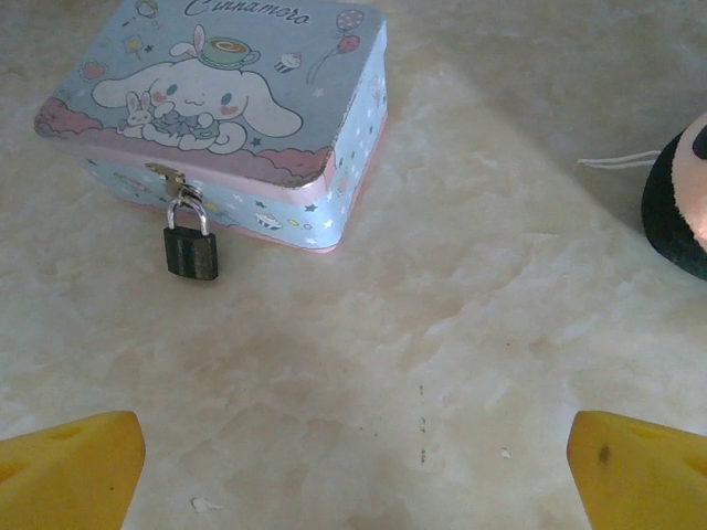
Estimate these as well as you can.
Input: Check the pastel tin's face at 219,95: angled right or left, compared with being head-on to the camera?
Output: Left.
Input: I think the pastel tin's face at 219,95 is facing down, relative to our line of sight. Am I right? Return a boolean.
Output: False
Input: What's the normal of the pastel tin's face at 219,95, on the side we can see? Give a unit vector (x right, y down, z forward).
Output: [-0.12, -0.40, -0.91]
